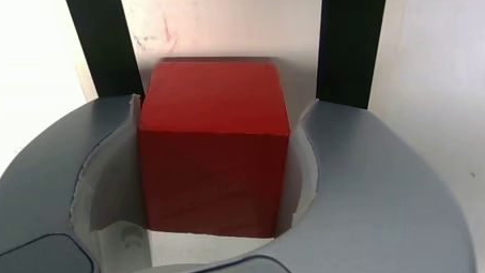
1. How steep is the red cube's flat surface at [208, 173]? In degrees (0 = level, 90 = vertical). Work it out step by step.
Normal (right, down, forward): (0.03, 0.50, -0.86)
Up: (0.06, 0.66, -0.75)
Result: 11 degrees
